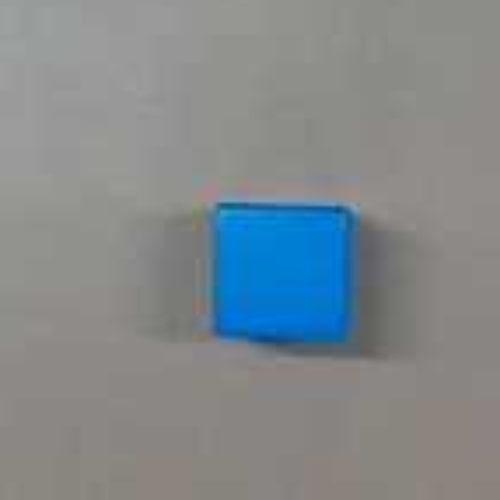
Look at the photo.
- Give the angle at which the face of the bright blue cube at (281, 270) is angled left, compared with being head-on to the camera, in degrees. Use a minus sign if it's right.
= 3
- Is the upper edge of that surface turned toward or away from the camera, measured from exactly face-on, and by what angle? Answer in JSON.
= {"direction": "away", "degrees": 1}
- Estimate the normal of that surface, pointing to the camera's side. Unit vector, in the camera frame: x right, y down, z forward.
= [-0.07, -0.03, -1.00]
